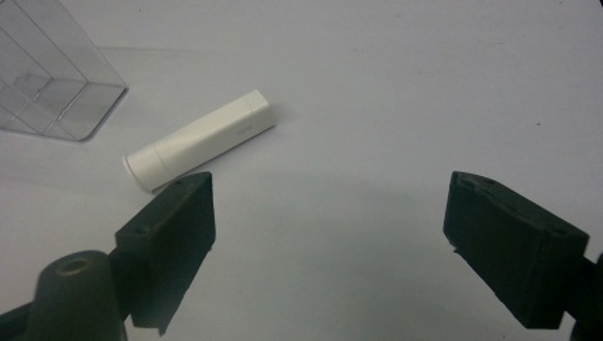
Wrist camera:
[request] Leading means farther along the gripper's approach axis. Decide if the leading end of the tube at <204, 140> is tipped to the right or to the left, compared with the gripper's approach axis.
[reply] To the right
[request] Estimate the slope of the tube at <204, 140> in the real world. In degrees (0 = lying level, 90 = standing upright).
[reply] 2°
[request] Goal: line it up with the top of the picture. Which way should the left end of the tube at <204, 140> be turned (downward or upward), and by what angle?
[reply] Turn it 29° upward
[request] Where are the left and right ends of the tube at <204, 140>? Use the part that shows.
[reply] <133, 179> and <269, 104>
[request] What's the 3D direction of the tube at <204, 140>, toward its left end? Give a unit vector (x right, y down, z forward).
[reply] (-0.83, 0.51, -0.23)
